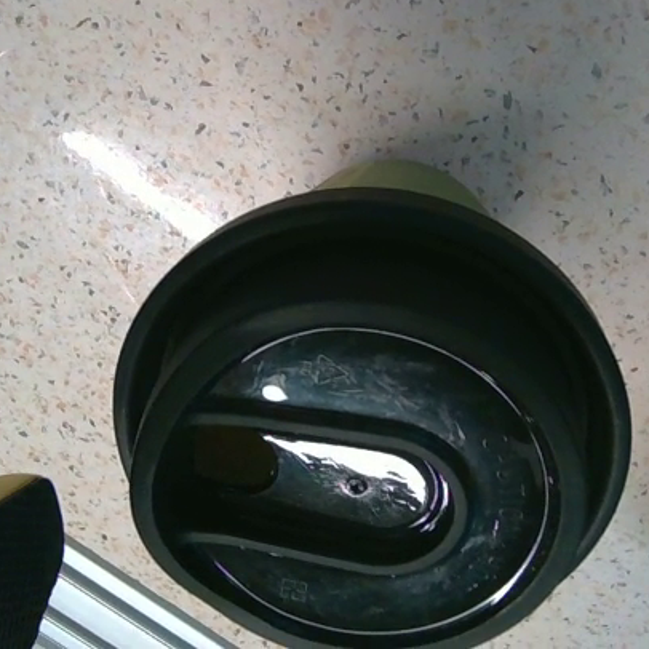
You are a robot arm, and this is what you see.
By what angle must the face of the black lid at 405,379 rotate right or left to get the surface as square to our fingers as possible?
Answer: Turn it right by 5 deg.
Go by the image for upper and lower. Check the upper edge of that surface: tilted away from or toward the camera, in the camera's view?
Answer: Toward.
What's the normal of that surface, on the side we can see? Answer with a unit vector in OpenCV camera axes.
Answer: (-0.13, 0.43, -0.89)
